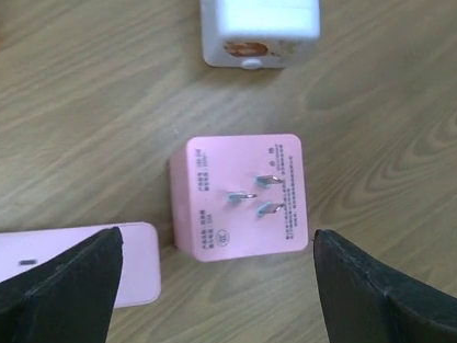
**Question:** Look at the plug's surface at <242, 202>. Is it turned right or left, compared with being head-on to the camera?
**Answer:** Right.

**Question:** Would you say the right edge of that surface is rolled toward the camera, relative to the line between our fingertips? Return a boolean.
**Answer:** False

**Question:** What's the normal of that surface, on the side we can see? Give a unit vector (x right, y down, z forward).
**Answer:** x=0.26, y=-0.07, z=-0.96

